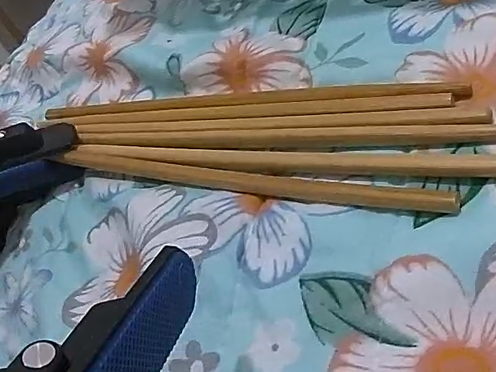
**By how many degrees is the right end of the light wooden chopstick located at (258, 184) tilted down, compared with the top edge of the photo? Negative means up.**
7

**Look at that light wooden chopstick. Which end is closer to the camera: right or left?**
Right.

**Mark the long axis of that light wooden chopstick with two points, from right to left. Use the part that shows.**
(460, 204) and (61, 155)

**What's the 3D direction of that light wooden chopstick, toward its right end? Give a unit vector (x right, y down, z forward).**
[0.83, 0.10, -0.55]

